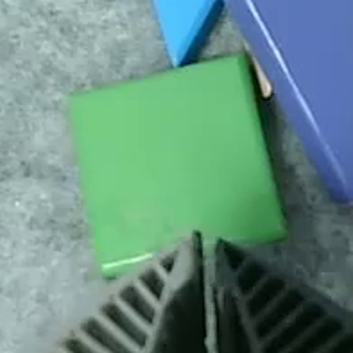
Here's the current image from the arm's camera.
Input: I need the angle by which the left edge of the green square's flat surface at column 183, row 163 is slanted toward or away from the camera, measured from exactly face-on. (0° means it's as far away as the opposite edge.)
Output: Away by 15 deg.
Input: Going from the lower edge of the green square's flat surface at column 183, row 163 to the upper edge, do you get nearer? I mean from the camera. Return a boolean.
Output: False
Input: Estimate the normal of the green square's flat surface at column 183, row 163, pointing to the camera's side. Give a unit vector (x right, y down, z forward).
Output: x=-0.27, y=-0.16, z=-0.95
